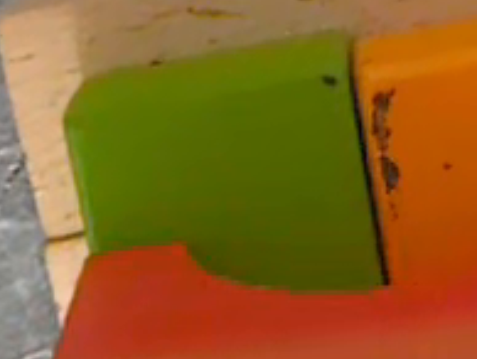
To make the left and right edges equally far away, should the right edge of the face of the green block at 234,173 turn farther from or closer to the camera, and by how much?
Turn it farther from the camera by 4 degrees
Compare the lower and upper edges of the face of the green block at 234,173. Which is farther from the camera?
Lower
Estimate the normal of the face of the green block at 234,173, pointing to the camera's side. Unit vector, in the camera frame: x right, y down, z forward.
[-0.06, 0.29, -0.96]
